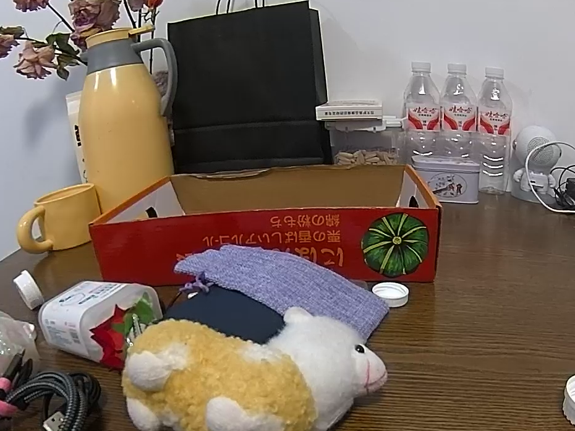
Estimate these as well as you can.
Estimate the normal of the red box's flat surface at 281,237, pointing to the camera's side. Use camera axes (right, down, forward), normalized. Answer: [-0.11, 0.32, -0.94]
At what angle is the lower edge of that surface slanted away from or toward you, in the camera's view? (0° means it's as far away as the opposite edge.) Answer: Away from me by 21°
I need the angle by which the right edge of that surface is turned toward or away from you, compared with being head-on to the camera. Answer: Toward me by 8°
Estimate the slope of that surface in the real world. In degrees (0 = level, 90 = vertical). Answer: 87°
